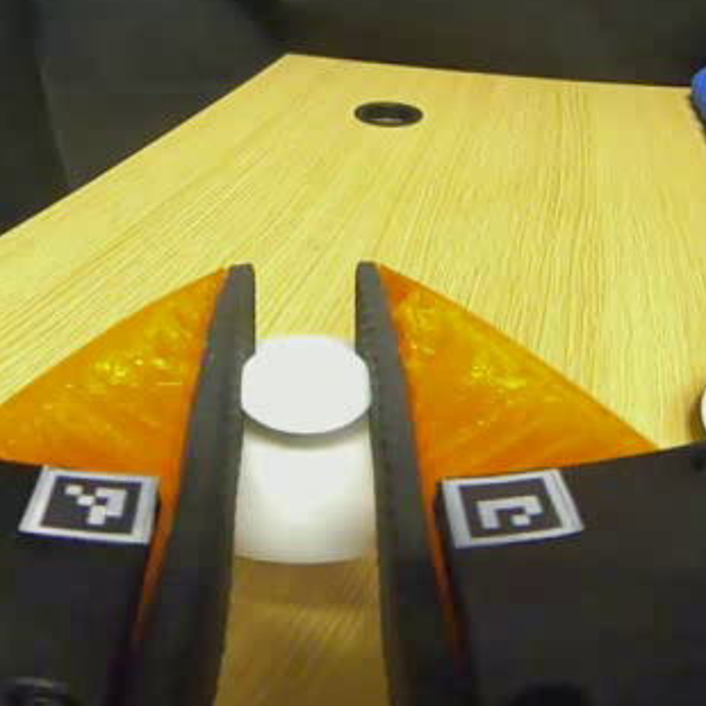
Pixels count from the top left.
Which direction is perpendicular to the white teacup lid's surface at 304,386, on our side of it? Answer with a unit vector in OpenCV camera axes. (0.05, -0.70, -0.71)
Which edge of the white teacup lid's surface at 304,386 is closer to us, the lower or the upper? lower
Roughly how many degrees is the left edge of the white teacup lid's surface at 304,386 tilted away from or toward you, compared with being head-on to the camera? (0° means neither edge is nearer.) toward by 1°
